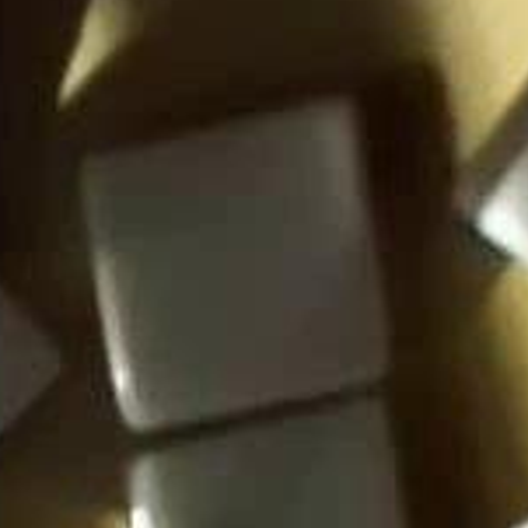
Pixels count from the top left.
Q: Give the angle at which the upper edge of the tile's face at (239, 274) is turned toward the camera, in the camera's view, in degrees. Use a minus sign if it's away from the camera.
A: 6
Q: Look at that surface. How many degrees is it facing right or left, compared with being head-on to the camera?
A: Left by 2 deg
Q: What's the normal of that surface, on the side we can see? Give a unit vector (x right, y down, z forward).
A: [-0.03, 0.10, -0.99]
